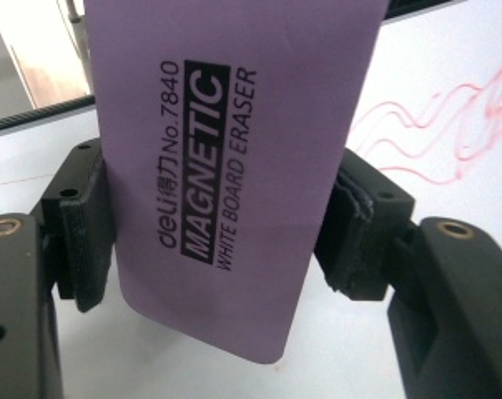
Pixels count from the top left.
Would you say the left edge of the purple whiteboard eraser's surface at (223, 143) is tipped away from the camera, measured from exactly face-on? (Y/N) Y
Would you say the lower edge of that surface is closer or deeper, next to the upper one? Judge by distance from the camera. deeper
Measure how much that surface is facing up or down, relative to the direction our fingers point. down by 11 degrees
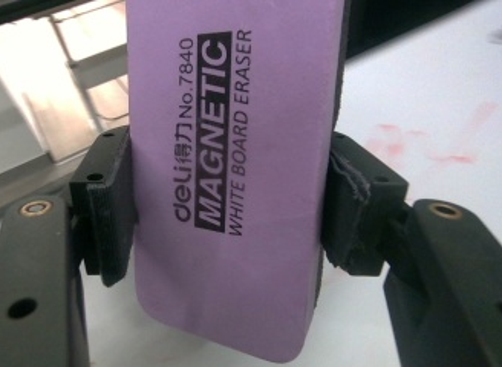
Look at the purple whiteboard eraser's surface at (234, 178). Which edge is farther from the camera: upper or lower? lower
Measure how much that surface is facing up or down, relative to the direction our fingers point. up by 3 degrees
